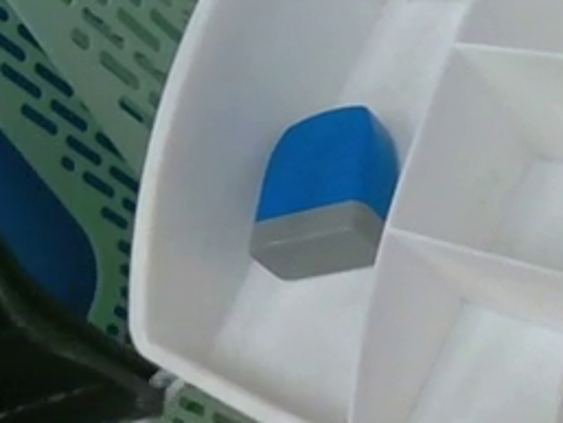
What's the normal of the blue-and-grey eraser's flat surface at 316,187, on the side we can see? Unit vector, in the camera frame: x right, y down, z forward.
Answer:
[-0.58, -0.48, -0.66]
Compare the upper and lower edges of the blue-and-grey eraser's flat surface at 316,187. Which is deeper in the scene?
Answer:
The upper edge.
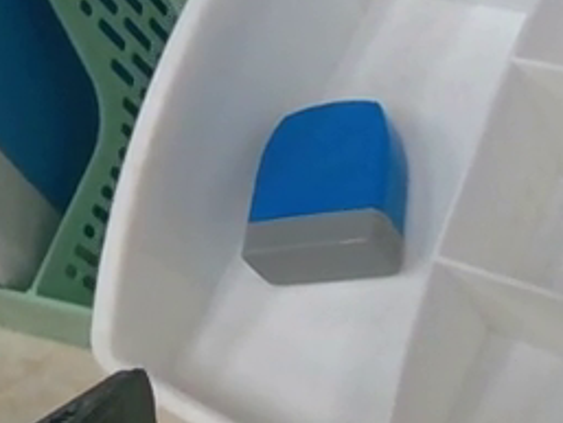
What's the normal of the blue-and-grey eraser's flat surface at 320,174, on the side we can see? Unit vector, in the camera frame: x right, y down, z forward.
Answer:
[-0.45, -0.51, -0.73]
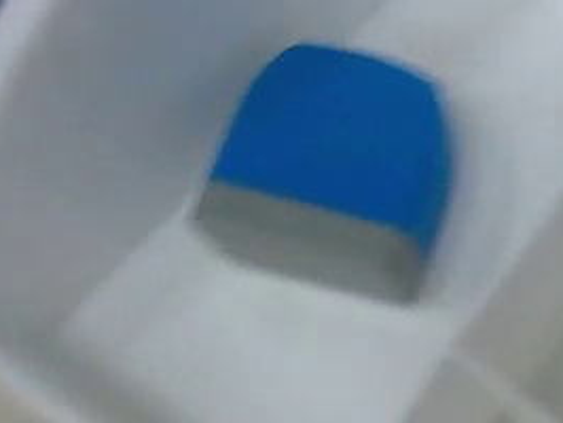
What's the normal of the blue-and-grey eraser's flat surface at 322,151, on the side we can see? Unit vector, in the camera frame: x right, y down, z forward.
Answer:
[-0.27, -0.50, -0.83]
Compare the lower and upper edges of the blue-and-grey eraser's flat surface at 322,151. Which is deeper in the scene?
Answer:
The upper edge.
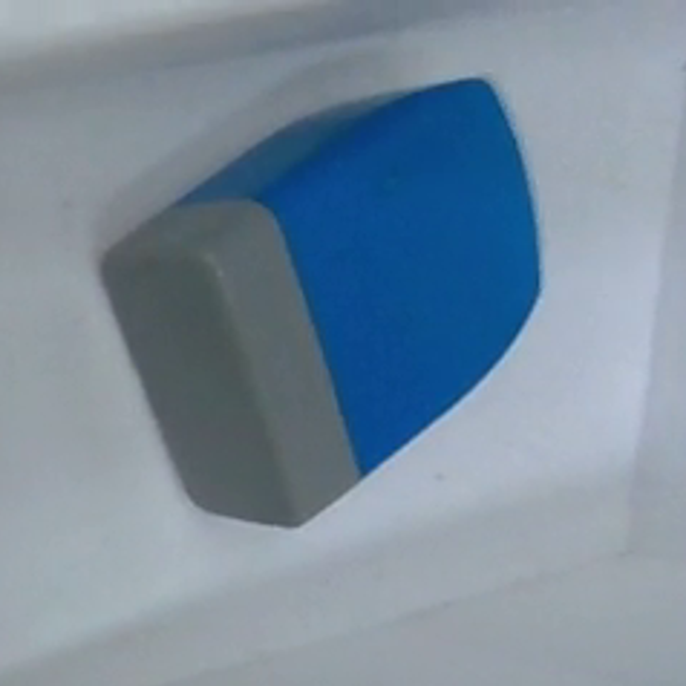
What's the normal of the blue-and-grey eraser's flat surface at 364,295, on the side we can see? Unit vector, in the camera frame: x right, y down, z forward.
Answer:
[0.72, 0.03, -0.69]
